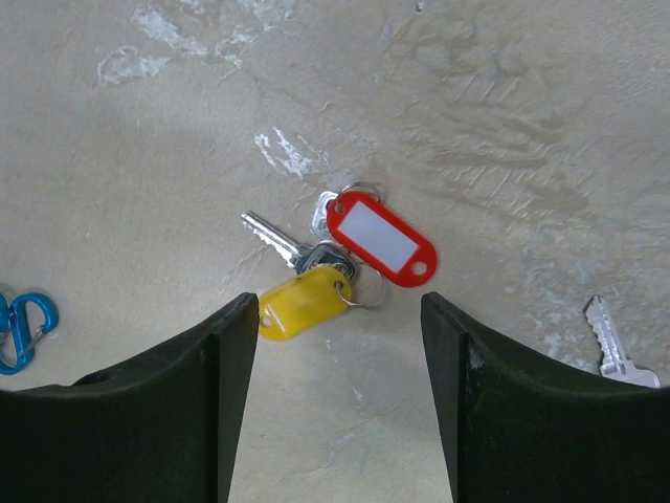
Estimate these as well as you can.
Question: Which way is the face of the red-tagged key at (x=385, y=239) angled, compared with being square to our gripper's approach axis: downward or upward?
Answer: upward

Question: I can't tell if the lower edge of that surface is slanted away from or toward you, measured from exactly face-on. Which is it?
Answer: away from me

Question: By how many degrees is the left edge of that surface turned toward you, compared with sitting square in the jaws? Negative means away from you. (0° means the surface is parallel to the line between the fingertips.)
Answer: -5

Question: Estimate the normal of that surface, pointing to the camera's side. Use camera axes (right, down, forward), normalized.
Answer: (-0.10, 0.23, -0.97)

